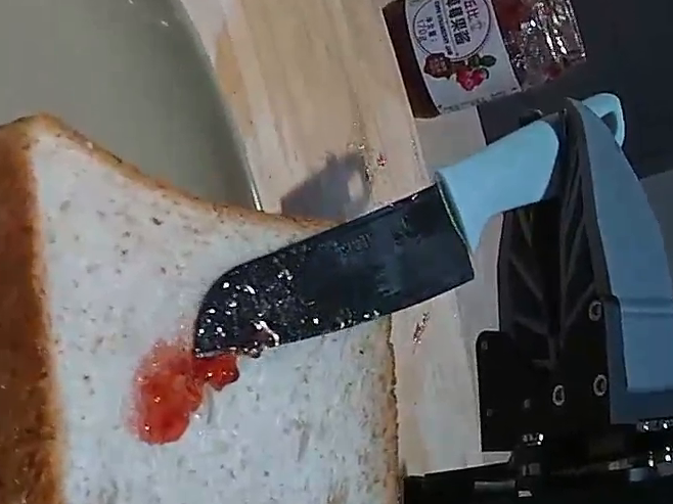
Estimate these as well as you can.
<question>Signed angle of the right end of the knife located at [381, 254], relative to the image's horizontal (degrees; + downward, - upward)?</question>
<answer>-30</answer>
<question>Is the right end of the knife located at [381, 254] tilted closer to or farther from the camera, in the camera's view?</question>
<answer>farther from the camera</answer>
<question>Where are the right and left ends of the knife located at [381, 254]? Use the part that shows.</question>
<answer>[565, 140] and [194, 351]</answer>
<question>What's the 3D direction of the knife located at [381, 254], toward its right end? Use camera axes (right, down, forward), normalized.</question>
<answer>[0.46, -0.24, 0.86]</answer>
